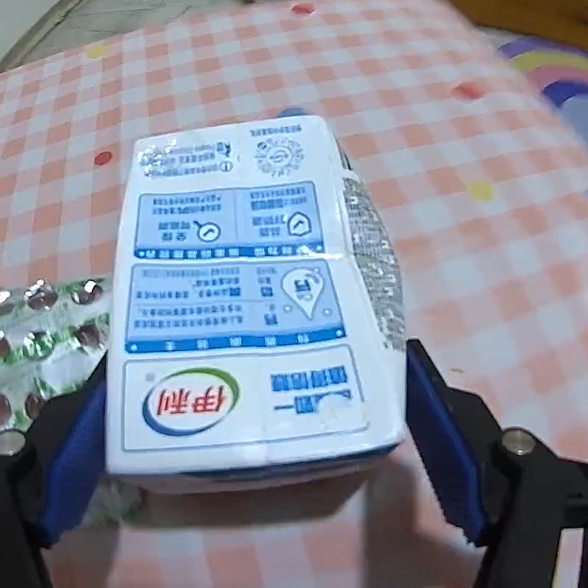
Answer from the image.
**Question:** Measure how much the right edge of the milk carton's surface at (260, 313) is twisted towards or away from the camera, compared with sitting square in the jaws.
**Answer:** Towards by 3 deg

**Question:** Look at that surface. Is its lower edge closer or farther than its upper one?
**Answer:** Closer

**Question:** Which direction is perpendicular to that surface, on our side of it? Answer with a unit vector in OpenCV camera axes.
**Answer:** (0.02, -0.51, -0.86)

